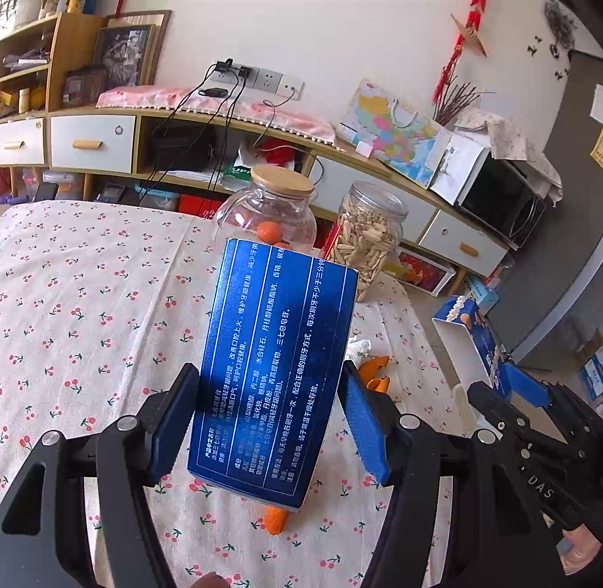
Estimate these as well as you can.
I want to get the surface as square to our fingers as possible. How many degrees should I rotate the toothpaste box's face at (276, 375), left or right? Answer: Turn it right by 7 degrees
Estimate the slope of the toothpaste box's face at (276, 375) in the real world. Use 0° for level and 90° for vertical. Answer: 44 degrees
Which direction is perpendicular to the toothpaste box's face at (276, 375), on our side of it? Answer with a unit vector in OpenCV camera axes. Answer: x=0.02, y=-0.13, z=-0.99
